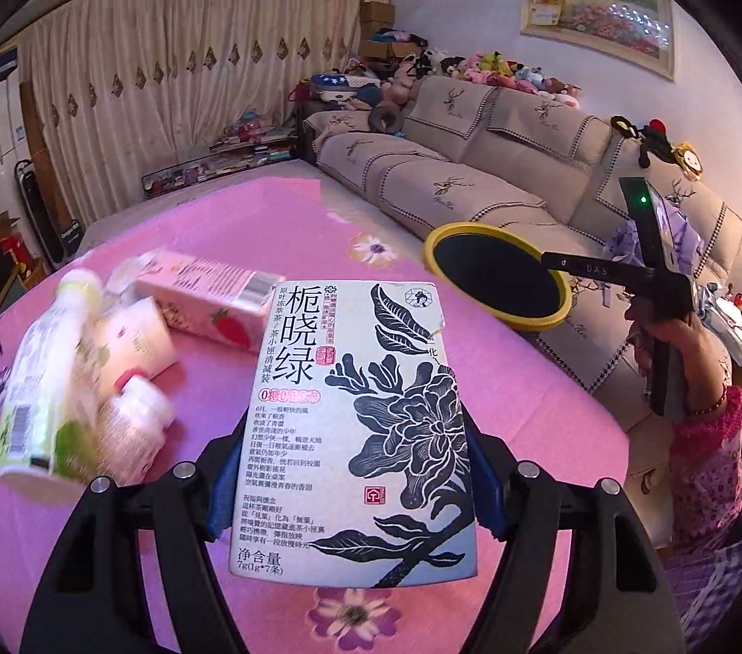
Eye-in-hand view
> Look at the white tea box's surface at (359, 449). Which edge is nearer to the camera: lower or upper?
The lower edge
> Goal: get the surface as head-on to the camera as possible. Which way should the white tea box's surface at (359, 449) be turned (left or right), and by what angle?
Turn it 2° left
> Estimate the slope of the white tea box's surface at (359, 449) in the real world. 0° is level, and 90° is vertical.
2°
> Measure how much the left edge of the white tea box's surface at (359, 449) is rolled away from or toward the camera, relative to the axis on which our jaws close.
0°
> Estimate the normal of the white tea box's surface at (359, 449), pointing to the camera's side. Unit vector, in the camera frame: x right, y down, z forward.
(0.06, -0.66, -0.75)
